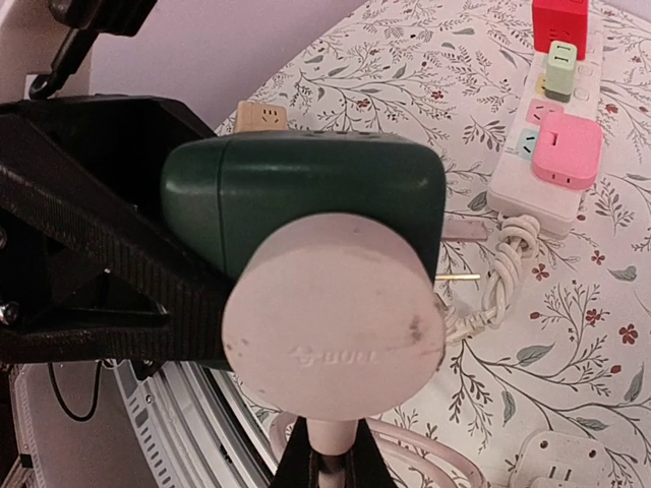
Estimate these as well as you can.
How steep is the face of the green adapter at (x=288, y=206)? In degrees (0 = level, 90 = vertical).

49 deg

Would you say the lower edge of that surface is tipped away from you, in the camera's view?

yes

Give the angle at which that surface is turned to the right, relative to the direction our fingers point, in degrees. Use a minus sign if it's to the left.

-2

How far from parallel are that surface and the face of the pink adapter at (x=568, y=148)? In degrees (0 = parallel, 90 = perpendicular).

54 deg

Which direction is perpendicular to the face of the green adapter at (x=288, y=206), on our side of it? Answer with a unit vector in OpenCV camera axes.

[-0.04, 0.35, -0.94]

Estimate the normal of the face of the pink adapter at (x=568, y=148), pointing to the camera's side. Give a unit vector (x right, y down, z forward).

[-0.51, -0.40, -0.76]

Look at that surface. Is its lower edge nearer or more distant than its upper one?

nearer

